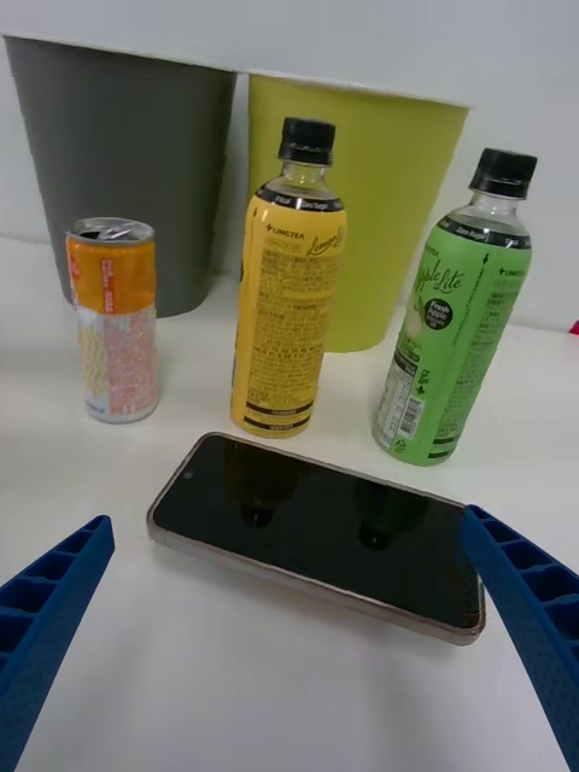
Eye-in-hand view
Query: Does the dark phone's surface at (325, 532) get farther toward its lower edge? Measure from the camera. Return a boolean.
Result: false
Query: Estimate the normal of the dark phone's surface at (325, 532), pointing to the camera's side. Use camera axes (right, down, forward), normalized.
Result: [0.13, -0.83, -0.54]
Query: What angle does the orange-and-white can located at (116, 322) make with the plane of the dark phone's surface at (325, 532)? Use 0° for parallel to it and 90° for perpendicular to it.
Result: 89 deg
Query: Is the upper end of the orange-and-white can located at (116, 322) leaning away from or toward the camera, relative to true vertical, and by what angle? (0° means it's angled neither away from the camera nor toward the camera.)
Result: 0 deg
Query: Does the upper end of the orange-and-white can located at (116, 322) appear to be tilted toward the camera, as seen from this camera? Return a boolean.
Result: true
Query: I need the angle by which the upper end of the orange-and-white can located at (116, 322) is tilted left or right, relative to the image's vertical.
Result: 4 deg left
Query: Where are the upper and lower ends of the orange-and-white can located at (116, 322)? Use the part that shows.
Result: (109, 217) and (124, 421)
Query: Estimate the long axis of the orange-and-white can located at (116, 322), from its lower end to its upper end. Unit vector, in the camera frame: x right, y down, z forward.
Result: [0.12, -0.84, -0.53]
